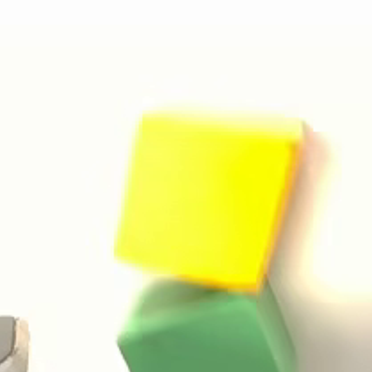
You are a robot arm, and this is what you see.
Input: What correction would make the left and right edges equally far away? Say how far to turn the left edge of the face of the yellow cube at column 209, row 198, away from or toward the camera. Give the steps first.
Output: Normal (right, down, forward): [-0.18, 0.09, -0.98]
Result: turn it 9 degrees toward the camera
